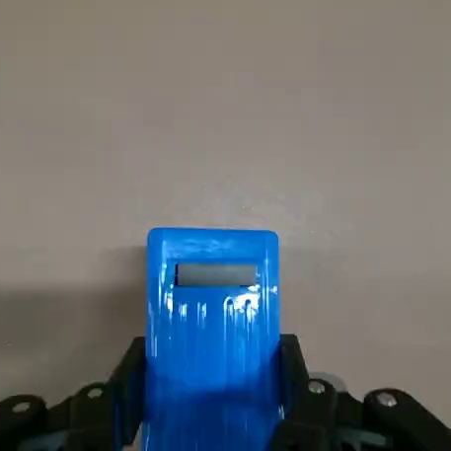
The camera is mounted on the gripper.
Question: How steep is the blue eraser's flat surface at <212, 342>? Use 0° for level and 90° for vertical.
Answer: 4 degrees.

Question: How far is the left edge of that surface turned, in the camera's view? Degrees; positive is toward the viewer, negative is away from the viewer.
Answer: 3

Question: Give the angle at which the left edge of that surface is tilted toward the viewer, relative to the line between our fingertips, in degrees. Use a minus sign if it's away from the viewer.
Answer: 7

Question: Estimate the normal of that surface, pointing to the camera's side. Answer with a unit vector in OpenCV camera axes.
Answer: [0.08, -0.08, -0.99]

